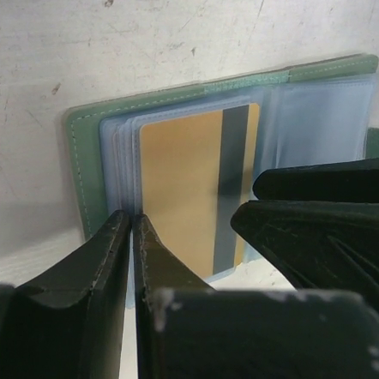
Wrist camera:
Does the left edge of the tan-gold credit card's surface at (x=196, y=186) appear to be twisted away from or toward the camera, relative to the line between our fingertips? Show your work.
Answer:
Normal (right, down, forward): [0.52, 0.38, -0.77]
Line between the fingertips: [0.99, 0.01, 0.11]
Result: Toward.
